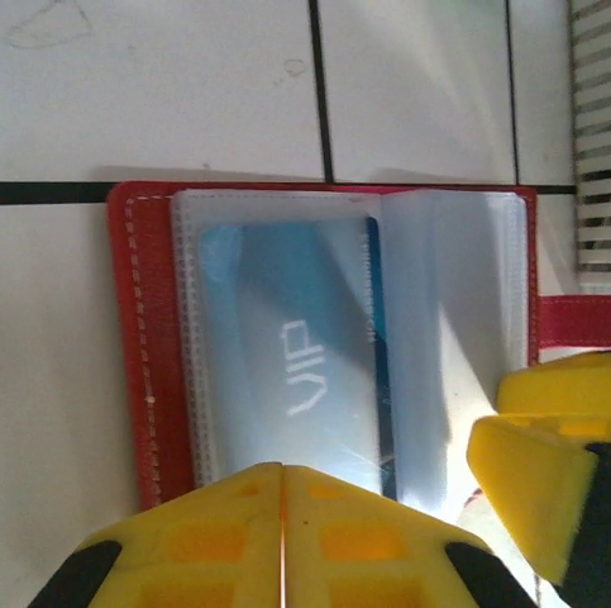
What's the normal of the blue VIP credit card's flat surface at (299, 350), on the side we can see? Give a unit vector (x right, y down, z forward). x=0.68, y=0.00, z=-0.73
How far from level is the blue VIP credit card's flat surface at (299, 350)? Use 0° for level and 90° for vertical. 2°
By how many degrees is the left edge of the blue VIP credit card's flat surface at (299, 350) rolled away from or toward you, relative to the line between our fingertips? toward by 40°
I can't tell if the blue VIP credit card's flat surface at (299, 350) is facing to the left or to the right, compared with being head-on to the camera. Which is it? right
